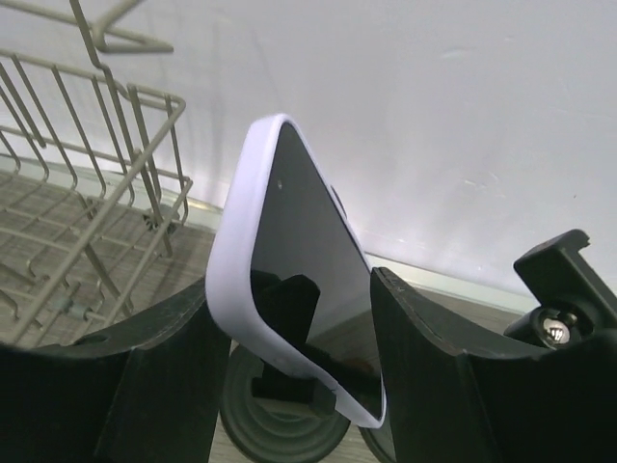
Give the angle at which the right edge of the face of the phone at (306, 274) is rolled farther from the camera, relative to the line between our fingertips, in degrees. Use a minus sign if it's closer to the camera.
66
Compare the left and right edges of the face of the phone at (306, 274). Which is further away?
Right
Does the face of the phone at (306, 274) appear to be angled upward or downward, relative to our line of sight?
Up
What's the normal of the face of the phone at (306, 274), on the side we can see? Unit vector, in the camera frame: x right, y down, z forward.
x=0.92, y=-0.14, z=-0.37
